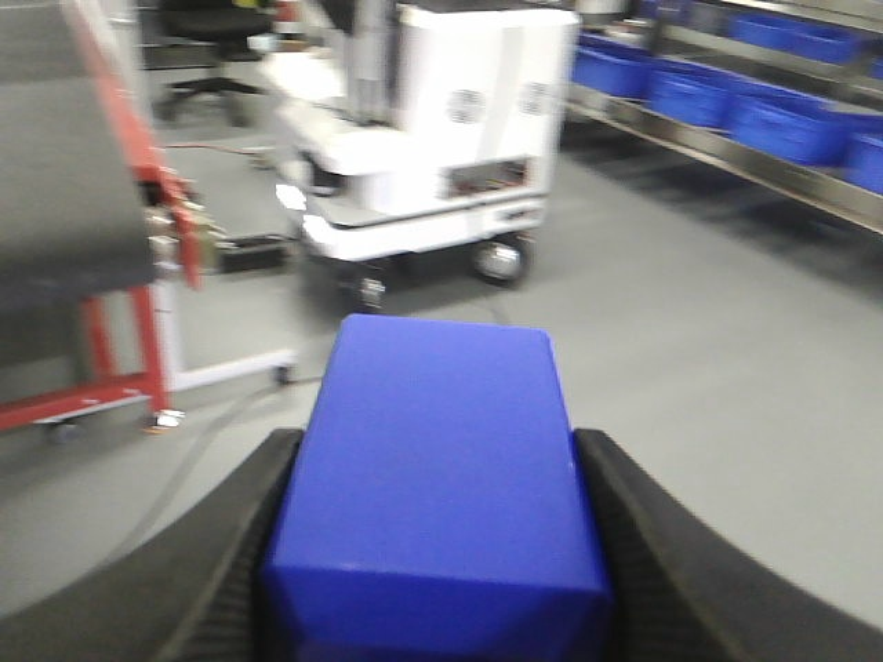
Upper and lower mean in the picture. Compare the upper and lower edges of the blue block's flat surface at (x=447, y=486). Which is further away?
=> The upper edge.
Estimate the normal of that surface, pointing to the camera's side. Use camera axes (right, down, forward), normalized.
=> x=0.07, y=-0.89, z=-0.44
